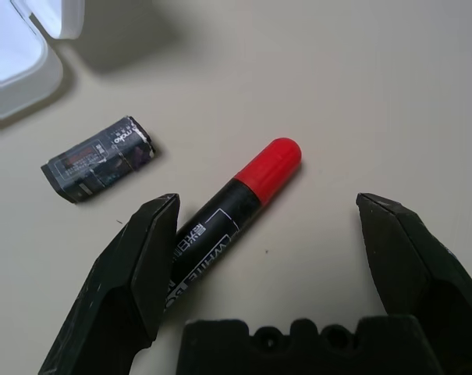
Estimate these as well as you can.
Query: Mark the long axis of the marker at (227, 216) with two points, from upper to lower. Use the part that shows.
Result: (294, 141) and (155, 296)
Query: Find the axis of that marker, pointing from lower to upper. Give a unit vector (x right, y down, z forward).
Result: (0.65, -0.71, 0.28)
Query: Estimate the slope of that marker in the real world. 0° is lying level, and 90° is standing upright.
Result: 1°
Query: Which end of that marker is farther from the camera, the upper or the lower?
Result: the upper end
